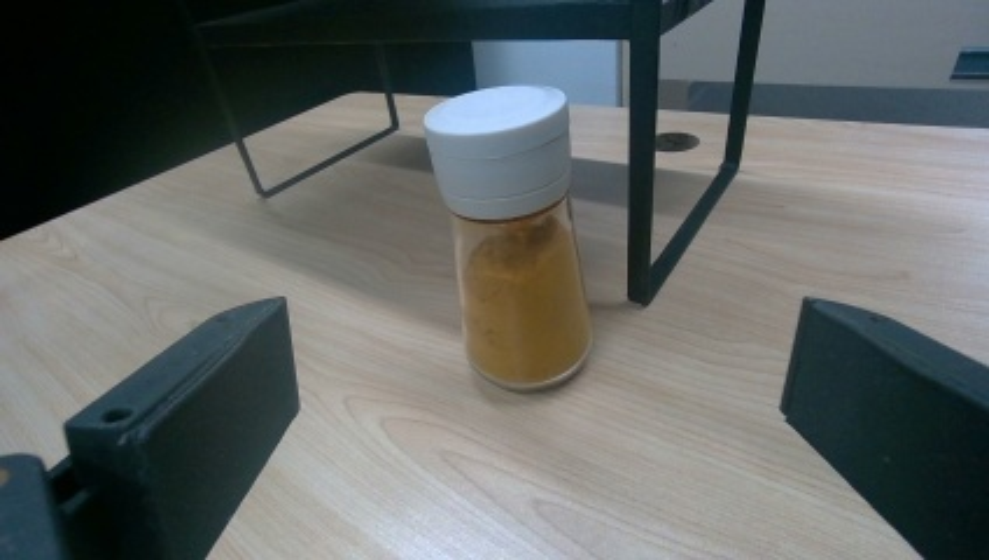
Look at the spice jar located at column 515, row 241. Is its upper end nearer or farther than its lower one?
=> Nearer.
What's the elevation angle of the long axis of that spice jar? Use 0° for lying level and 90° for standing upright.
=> 89°.
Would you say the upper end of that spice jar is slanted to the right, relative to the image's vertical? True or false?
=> False.
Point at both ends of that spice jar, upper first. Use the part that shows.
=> column 493, row 87 and column 536, row 388
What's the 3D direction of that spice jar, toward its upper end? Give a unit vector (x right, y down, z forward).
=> (-0.14, -0.80, -0.58)
